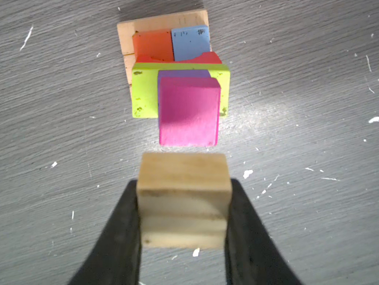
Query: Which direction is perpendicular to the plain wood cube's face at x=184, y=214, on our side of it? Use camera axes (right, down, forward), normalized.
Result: x=-0.01, y=0.60, z=-0.80
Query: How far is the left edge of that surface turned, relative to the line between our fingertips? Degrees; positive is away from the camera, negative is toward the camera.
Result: 3
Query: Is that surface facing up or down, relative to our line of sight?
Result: down
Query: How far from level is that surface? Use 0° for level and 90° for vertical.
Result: 7 deg
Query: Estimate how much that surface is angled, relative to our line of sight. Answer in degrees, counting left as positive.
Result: 2
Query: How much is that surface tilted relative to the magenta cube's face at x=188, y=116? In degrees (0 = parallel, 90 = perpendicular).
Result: 9 deg
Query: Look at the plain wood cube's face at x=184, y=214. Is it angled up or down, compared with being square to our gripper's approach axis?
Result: up
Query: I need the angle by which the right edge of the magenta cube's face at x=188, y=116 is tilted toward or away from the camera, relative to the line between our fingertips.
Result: away by 2 deg
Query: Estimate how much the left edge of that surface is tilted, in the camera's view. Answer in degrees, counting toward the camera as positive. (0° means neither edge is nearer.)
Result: 5
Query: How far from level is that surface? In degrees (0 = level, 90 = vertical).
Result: 2 deg
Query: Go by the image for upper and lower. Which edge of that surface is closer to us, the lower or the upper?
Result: upper
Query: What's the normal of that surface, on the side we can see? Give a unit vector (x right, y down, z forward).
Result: x=0.08, y=0.49, z=-0.87
